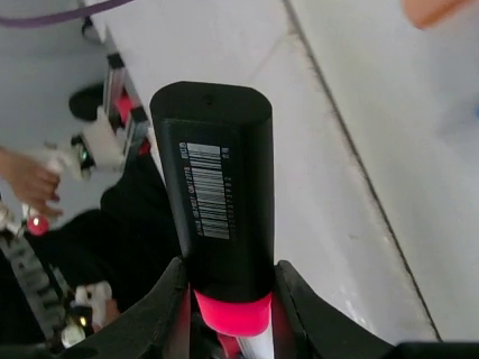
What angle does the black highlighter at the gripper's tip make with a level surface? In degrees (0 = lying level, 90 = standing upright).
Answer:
4°
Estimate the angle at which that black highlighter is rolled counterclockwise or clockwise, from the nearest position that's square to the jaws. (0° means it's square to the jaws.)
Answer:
3° counterclockwise
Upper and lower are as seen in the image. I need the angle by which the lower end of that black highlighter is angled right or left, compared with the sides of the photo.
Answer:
7° right
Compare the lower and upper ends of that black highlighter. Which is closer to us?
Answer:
Upper
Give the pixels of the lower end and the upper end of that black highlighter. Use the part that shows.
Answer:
column 240, row 337 and column 206, row 78
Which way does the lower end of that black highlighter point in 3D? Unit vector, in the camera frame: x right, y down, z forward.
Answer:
x=0.06, y=0.72, z=0.69
